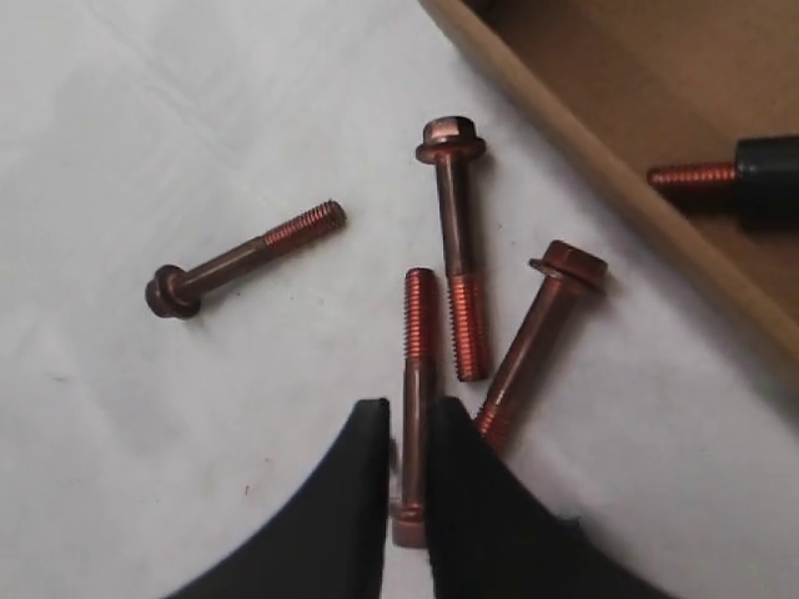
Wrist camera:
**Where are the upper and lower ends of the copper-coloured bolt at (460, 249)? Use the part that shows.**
(446, 117) and (474, 380)

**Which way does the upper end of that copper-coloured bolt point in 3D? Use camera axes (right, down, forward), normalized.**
(-0.10, -0.99, 0.06)

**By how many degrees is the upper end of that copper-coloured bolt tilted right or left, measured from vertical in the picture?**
6 degrees left

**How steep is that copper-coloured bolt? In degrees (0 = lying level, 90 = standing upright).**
5 degrees

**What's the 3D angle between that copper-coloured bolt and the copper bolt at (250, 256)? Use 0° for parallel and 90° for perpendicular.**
74 degrees

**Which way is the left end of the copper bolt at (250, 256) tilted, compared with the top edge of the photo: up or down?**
Down

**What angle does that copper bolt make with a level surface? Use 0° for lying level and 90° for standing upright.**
2 degrees

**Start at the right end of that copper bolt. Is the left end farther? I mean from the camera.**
Yes

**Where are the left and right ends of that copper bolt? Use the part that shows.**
(149, 306) and (343, 210)

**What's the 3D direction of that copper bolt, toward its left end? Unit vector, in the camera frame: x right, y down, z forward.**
(-0.87, 0.38, 0.32)

